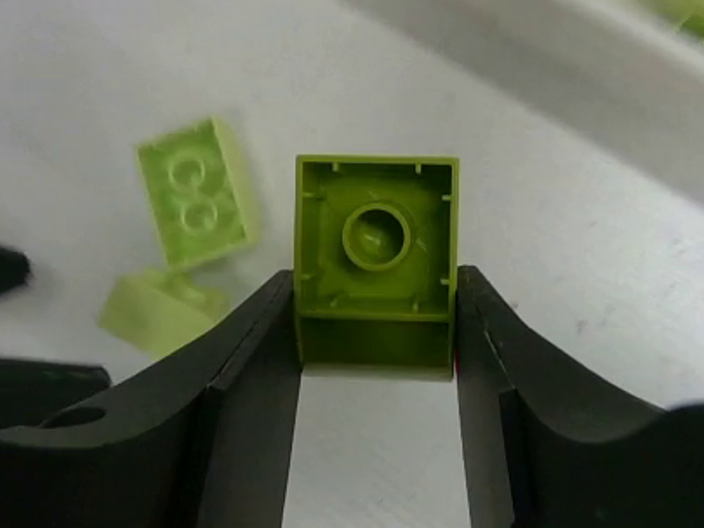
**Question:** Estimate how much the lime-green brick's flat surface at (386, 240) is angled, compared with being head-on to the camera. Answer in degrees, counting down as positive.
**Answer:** 0

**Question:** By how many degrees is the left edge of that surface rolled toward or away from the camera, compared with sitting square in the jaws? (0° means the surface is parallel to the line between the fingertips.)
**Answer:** away by 6 degrees

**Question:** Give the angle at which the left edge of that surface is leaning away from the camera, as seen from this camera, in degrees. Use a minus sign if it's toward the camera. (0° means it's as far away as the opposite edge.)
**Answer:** 7

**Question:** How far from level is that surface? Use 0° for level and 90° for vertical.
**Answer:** 6 degrees

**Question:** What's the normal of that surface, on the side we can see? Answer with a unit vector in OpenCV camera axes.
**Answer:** x=-0.18, y=0.03, z=-0.98

